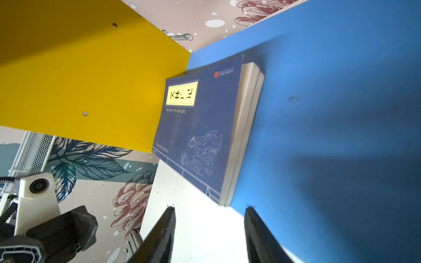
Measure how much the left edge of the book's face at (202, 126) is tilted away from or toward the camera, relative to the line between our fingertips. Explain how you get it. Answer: Normal (right, down, forward): (-0.76, -0.15, -0.63)
Line between the fingertips: (1.00, 0.00, 0.02)
Result: 51 degrees away
